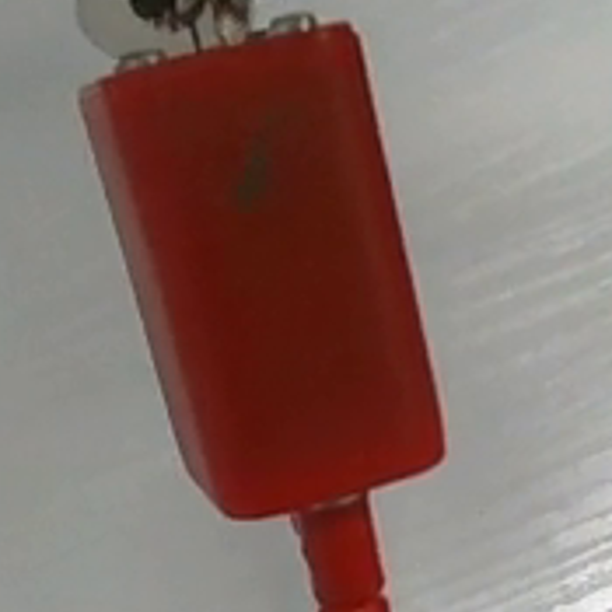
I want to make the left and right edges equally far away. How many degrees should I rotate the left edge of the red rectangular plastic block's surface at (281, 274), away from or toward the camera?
turn it 5° toward the camera
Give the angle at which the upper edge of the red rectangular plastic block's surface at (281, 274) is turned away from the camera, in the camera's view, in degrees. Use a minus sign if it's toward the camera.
-7
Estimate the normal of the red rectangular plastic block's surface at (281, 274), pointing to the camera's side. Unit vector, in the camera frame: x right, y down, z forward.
[-0.06, 0.15, -0.99]
